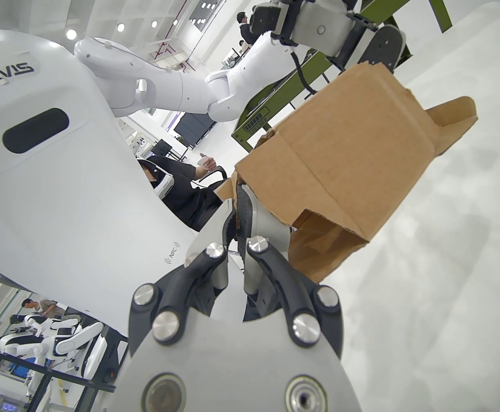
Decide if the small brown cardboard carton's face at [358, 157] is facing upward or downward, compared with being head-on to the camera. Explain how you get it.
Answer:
Normal (right, down, forward): (0.26, -0.07, -0.96)
Result: Upward
